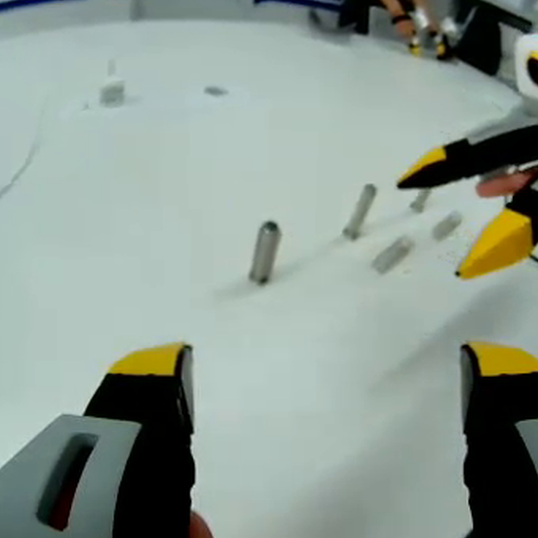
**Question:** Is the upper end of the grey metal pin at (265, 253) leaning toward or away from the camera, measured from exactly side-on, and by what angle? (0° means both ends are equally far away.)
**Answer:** 48° toward the camera.

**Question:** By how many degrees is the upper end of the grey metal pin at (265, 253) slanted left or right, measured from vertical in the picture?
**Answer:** 13° right.

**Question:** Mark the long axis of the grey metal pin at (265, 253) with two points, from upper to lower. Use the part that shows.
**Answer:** (272, 222) and (258, 283)

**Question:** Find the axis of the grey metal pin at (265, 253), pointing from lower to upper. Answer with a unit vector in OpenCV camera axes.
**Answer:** (0.17, -0.63, -0.76)

